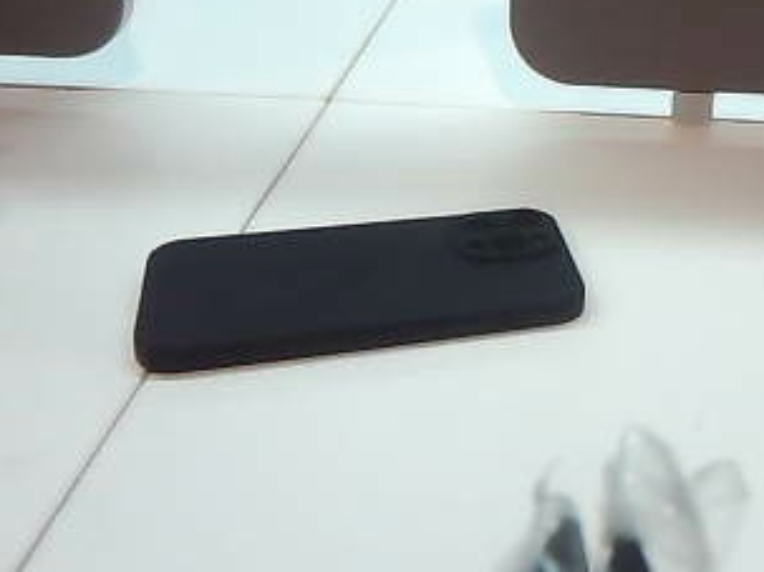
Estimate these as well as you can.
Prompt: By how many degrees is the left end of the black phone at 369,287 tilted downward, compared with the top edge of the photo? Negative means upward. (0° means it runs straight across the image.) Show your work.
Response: Ends: left 132,317; right 580,260
Result: 7

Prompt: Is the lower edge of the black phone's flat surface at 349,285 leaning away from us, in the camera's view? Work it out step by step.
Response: Normal (right, down, forward): (-0.06, -0.84, -0.54)
Result: no

